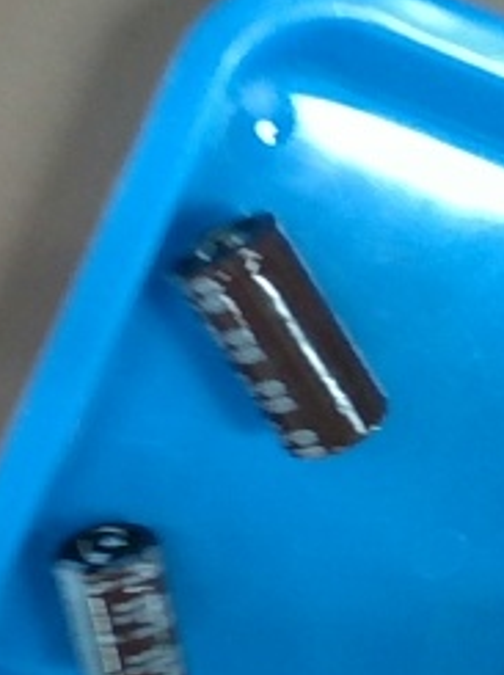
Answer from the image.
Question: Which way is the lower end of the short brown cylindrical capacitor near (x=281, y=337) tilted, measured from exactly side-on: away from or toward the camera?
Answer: Away

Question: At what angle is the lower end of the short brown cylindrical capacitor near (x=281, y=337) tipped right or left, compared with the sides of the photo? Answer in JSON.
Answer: {"direction": "right", "degrees": 33}

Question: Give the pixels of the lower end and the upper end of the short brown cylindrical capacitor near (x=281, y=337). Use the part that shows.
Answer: (x=351, y=446) and (x=214, y=232)

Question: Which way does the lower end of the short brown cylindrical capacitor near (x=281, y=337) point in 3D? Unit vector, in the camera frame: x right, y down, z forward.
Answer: x=0.49, y=0.80, z=0.34

